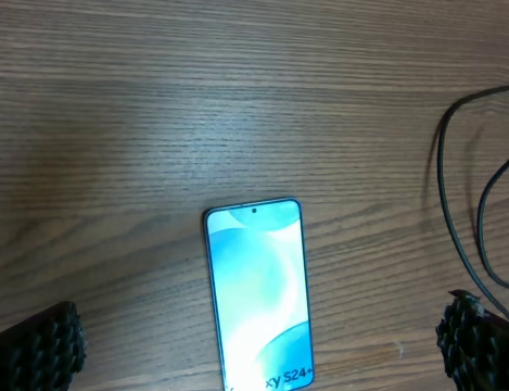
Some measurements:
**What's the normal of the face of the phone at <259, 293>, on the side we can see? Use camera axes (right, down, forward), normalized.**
x=0.28, y=0.10, z=-0.96

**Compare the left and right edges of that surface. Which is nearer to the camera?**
left

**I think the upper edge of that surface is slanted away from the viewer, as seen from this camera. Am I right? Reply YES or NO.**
NO

